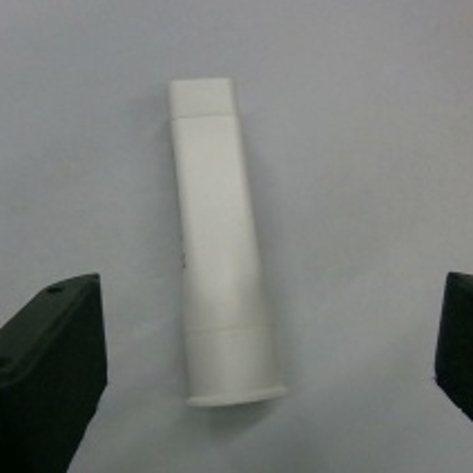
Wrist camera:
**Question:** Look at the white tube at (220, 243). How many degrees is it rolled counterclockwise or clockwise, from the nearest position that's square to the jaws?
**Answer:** counterclockwise by 8°

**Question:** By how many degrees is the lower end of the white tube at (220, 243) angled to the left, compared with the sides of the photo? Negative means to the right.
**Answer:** -7

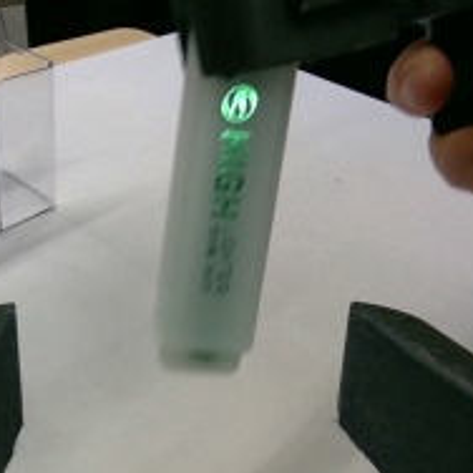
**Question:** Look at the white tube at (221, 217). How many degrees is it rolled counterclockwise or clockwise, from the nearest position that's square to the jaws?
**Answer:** clockwise by 6°

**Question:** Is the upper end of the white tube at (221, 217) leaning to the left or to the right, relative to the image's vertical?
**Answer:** to the right

